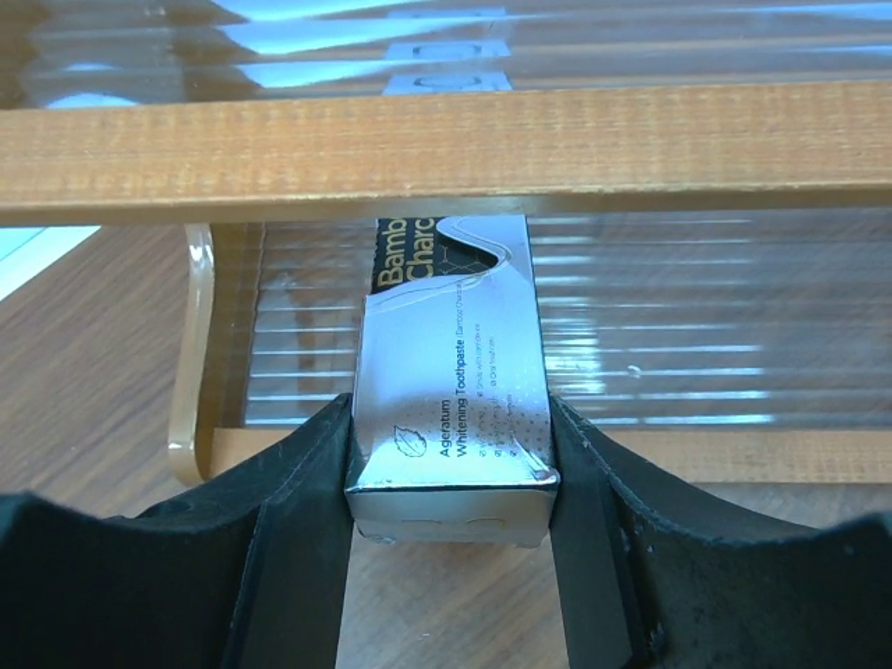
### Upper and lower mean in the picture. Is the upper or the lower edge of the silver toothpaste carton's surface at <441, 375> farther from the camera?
upper

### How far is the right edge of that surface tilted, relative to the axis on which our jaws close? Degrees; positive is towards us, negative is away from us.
-1

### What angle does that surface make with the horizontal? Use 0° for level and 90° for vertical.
16 deg

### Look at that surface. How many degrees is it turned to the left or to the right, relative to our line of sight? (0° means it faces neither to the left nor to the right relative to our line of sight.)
left by 1 deg

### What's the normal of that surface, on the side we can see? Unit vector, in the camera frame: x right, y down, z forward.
(0.00, -0.54, -0.84)

